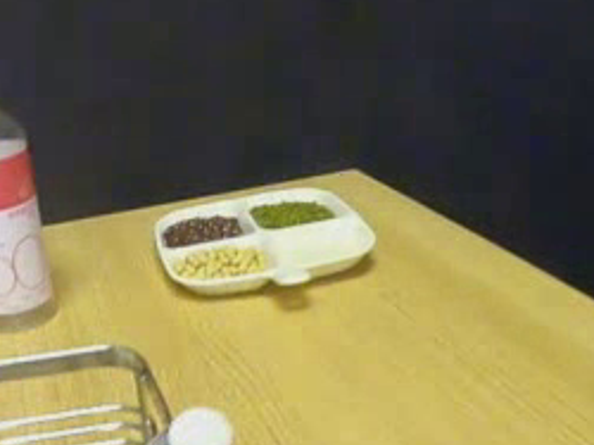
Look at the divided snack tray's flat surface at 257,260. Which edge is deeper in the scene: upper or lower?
The upper edge.

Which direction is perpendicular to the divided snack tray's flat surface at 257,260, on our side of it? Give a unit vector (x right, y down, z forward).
(-0.10, -0.92, -0.38)

